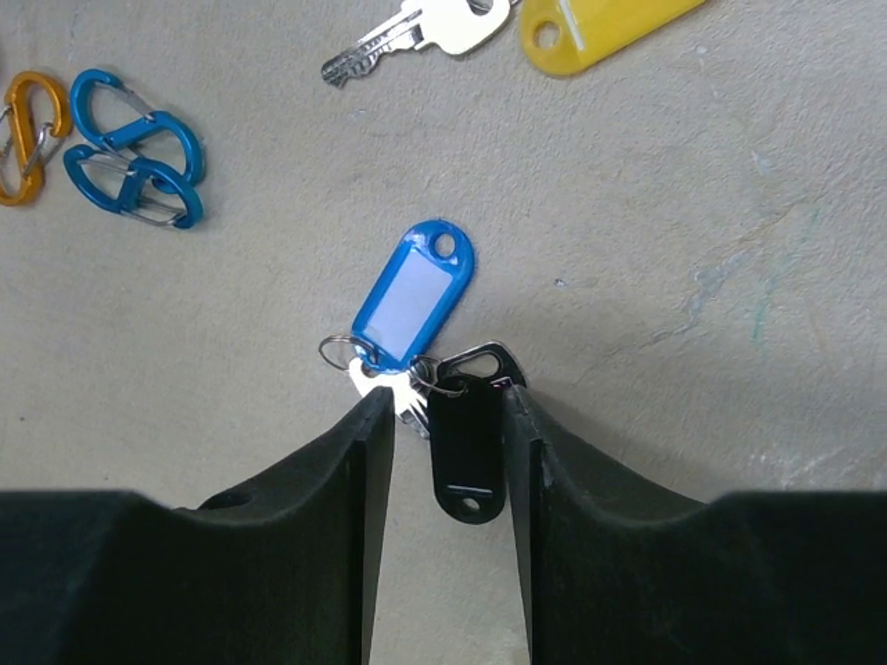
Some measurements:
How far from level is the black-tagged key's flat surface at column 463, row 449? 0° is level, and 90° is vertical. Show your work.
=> Normal (right, down, forward): x=-0.25, y=0.21, z=-0.95
Up: x=-0.33, y=0.24, z=-0.92
Result: 5°
